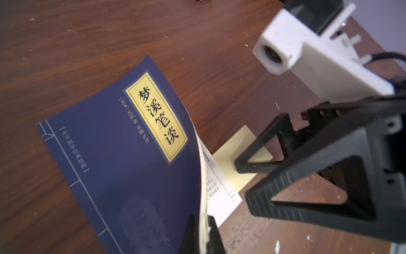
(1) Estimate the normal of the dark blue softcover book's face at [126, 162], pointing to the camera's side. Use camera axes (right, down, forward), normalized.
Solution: [0.22, -0.34, -0.92]
